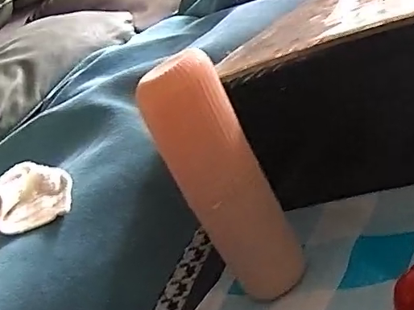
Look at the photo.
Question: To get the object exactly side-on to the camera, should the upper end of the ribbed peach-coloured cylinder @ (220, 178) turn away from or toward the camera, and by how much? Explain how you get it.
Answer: Ends: upper (167, 58); lower (283, 293)
Axis, lower to upper (right, down, forward): (-0.45, -0.84, -0.30)
Result: Turn it away from the camera by 21°.

